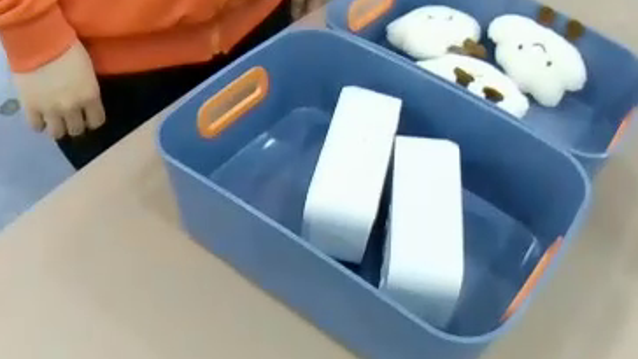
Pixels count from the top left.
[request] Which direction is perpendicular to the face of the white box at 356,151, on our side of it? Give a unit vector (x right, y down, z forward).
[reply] (0.07, -0.66, -0.75)
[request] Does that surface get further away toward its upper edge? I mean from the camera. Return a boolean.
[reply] True
